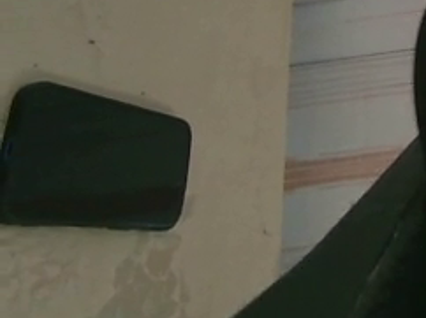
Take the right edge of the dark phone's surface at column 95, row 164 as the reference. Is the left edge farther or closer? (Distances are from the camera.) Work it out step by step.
Normal (right, down, forward): (0.84, -0.04, -0.53)
Result: Closer
